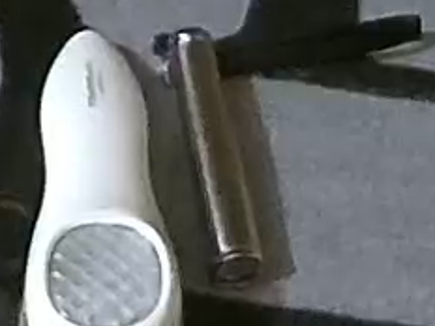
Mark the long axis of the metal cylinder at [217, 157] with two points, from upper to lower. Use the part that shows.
[185, 28] and [247, 285]
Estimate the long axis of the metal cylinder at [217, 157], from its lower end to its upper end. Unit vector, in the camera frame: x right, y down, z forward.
(-0.18, -0.74, 0.65)
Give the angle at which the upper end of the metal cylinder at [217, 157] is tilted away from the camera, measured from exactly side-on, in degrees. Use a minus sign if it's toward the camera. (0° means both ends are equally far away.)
42
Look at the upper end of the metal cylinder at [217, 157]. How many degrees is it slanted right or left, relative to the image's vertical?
left by 13 degrees
